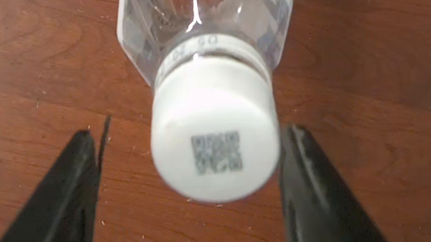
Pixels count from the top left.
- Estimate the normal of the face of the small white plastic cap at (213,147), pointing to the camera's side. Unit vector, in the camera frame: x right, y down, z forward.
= [0.07, 0.64, -0.76]
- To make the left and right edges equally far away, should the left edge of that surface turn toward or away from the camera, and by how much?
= turn it 5 deg away from the camera
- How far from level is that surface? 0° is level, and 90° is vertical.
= 32 deg
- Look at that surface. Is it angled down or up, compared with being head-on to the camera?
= down
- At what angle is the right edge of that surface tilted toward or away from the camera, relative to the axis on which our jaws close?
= 2 deg away
